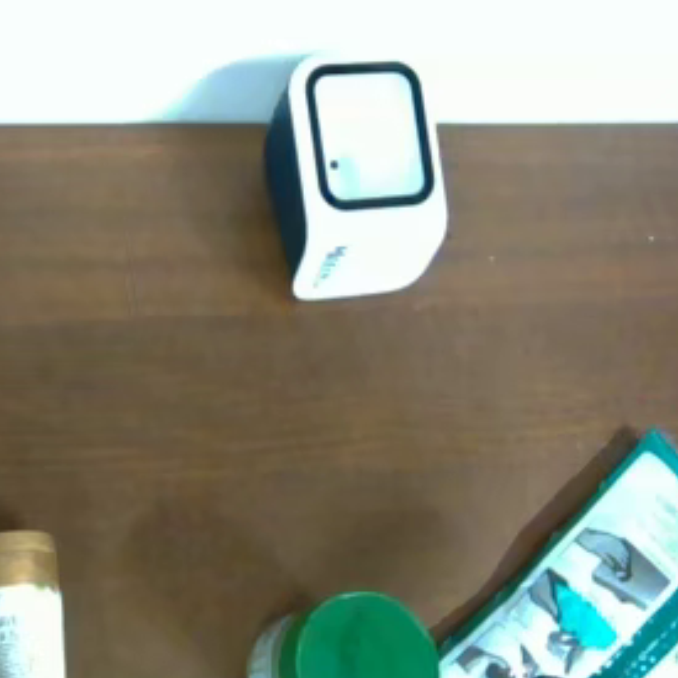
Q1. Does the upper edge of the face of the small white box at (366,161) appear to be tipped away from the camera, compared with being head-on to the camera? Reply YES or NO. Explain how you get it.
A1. Normal (right, down, forward): (0.41, -0.17, -0.90)
Result: YES

